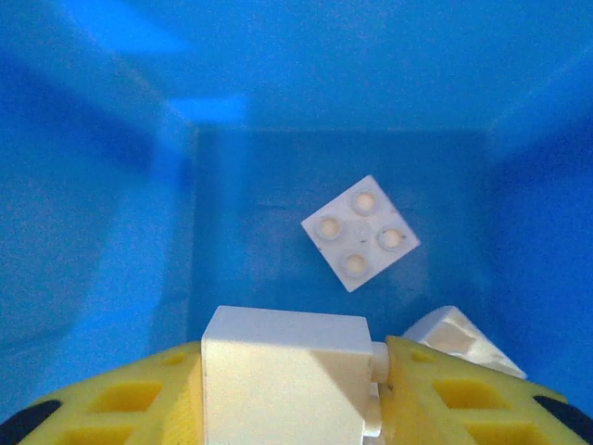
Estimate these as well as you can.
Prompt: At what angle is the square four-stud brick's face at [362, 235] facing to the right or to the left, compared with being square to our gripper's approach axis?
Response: to the left by 6°

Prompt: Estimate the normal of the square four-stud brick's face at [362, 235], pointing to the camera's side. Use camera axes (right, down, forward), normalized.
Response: [-0.07, -0.01, -1.00]

